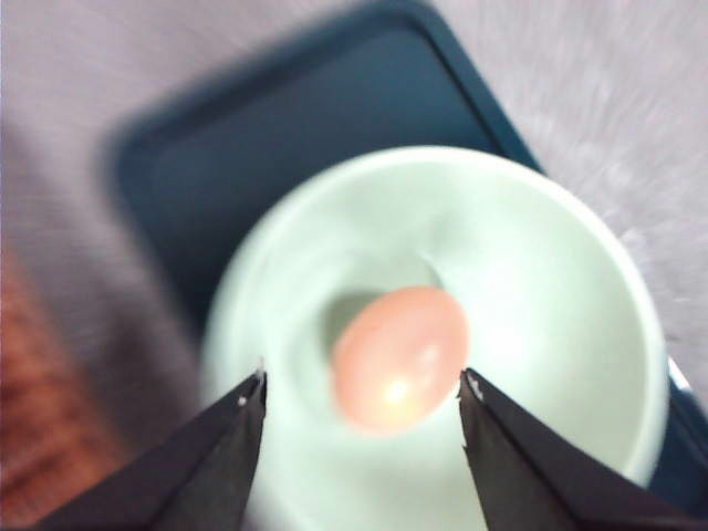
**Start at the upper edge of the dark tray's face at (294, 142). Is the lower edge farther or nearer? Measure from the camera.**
Nearer

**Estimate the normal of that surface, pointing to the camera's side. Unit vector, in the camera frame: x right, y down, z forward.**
x=0.05, y=-0.14, z=-0.99

